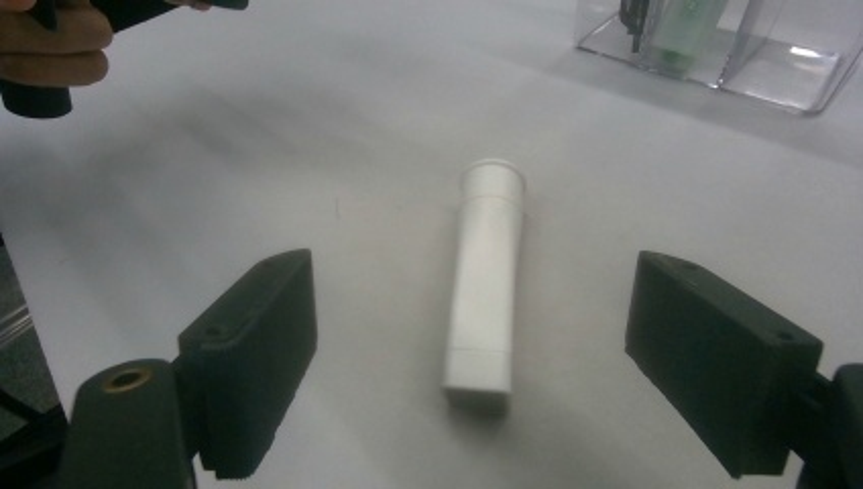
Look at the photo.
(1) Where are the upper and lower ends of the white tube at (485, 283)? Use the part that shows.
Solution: (497, 161) and (472, 410)
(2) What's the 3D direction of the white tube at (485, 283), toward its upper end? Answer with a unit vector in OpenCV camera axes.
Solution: x=0.16, y=-0.79, z=0.59
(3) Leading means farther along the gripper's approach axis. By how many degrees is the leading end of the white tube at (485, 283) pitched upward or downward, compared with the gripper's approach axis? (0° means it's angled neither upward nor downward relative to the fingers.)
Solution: 35 deg upward
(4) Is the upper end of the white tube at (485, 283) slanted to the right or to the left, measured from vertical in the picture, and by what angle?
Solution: 6 deg to the right
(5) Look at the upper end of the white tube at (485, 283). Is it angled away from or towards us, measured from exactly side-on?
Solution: away from us
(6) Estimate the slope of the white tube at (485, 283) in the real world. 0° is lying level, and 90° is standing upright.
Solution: 1 deg
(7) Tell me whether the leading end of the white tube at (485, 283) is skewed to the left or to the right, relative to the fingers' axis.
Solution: to the right
